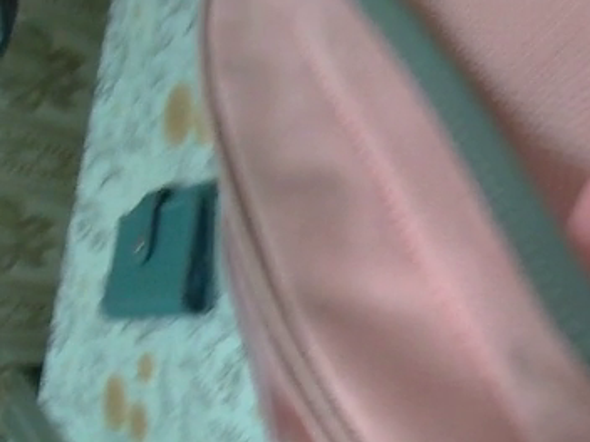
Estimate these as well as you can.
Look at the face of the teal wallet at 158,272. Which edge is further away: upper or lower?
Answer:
The upper edge.
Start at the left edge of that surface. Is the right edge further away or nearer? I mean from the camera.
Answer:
Nearer.
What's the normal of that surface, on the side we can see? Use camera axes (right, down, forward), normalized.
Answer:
x=-0.82, y=-0.22, z=-0.53
